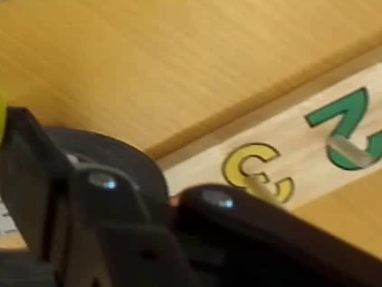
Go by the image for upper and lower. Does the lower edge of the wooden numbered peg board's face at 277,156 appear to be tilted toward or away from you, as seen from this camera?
Away.
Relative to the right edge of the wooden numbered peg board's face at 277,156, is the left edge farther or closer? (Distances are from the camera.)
Closer.
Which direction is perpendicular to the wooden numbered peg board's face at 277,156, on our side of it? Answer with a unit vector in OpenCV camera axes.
[0.34, 0.49, -0.80]
